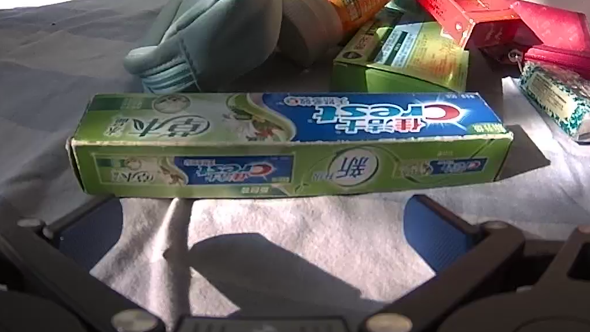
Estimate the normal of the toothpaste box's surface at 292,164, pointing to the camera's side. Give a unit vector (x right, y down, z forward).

(0.12, 0.64, -0.76)

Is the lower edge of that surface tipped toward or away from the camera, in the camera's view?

away from the camera

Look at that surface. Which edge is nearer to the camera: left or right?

the left edge

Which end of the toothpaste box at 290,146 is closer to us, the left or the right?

the left end

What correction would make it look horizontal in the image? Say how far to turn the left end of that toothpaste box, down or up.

turn it 1° up

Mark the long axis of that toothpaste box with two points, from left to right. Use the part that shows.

67,146 and 512,136

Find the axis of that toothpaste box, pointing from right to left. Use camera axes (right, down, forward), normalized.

(-0.99, 0.03, -0.14)

